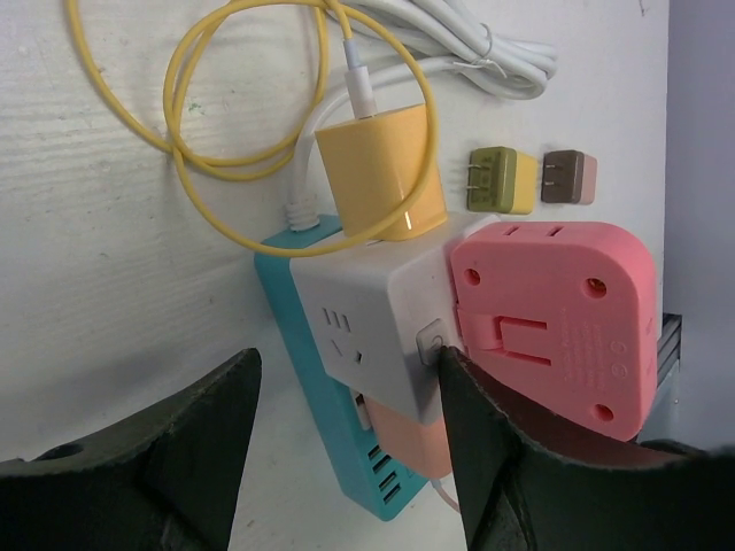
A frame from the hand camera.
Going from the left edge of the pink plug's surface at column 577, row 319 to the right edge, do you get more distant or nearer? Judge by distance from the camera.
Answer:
nearer
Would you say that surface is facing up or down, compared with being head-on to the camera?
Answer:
down
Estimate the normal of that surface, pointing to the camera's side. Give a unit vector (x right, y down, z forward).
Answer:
(-0.68, 0.41, -0.61)
